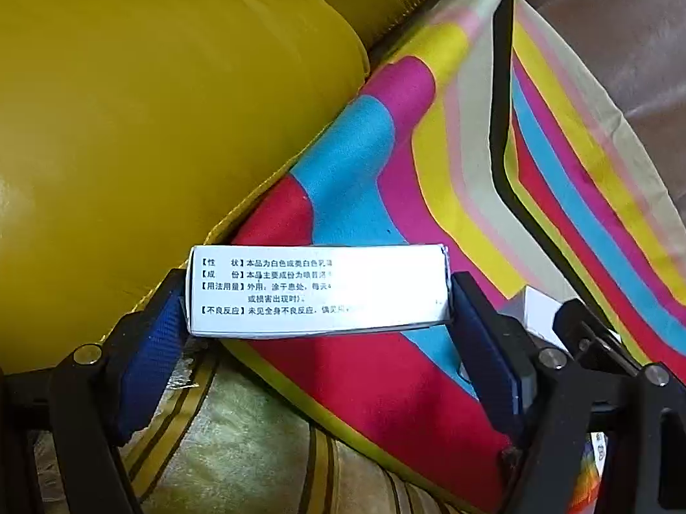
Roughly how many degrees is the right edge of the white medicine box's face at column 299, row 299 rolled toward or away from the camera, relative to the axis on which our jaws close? Away by 5°
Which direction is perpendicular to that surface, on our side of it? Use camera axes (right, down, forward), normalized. [0.16, -0.20, -0.97]
